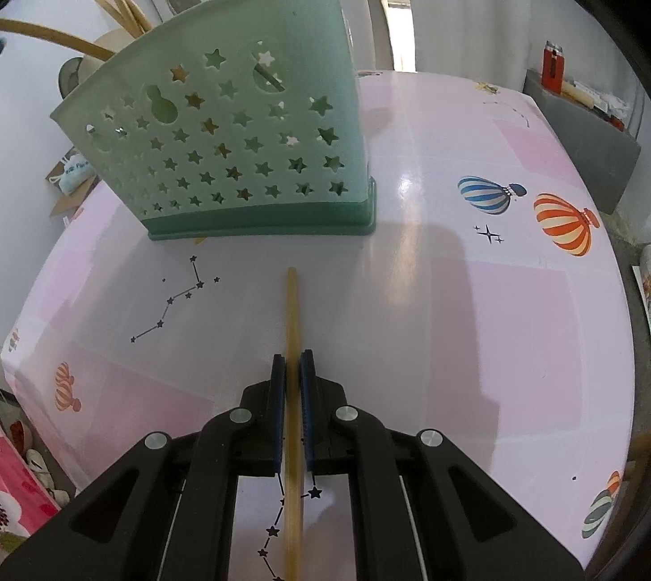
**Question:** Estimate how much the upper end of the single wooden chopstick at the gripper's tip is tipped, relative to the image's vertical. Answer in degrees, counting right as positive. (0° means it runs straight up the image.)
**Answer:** -1

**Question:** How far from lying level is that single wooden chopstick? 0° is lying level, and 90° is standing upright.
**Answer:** 0 degrees

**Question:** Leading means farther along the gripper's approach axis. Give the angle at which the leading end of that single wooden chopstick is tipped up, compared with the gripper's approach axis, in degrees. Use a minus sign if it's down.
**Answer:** 45

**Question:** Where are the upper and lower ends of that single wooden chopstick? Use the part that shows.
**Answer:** [291, 267] and [294, 580]

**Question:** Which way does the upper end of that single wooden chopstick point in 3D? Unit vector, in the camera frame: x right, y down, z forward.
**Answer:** x=-0.07, y=-0.85, z=0.51

